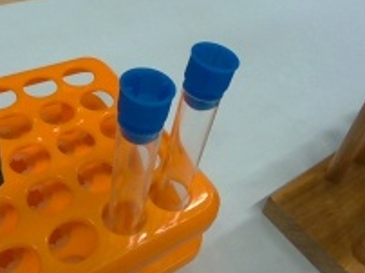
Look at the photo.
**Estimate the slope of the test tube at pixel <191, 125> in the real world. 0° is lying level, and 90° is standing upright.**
88 degrees

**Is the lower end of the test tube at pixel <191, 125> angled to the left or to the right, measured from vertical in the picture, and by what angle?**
18 degrees left

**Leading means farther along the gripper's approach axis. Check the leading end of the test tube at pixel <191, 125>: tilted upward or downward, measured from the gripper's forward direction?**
down

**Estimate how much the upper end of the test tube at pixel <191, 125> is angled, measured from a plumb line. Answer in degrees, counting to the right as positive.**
2

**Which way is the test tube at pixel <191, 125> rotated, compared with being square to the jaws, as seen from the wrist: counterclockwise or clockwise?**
CW

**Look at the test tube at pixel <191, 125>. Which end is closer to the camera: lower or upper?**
upper

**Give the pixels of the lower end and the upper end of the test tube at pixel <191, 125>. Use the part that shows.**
<164, 209> and <217, 44>

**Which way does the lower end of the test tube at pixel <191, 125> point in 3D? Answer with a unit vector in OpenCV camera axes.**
(-0.21, 0.68, 0.70)

